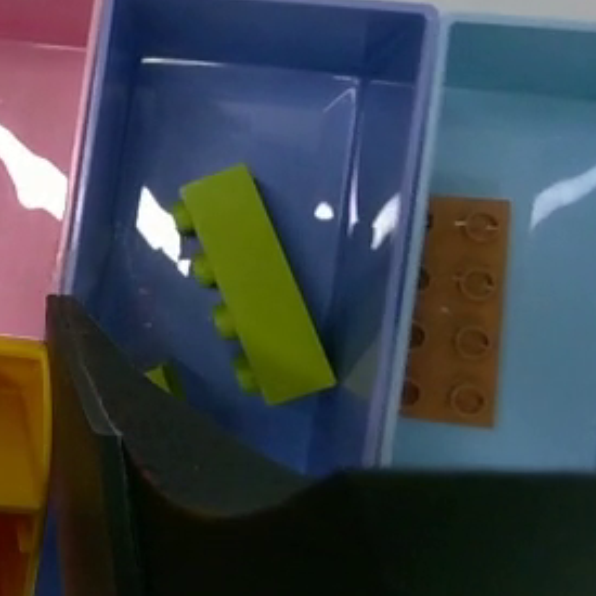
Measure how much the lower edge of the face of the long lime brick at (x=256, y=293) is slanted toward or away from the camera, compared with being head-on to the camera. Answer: 3 degrees away
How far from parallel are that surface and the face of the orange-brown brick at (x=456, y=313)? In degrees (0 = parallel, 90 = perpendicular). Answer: 7 degrees
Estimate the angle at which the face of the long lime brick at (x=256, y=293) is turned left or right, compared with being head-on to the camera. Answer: 3 degrees right
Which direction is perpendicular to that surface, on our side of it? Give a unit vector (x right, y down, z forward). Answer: [0.09, 0.05, -0.99]
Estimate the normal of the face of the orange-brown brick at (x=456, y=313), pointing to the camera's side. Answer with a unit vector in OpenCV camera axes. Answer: [0.20, 0.10, -0.98]
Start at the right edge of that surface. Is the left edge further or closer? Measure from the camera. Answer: Closer
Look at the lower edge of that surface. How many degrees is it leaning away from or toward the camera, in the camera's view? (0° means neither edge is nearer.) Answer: 7 degrees away
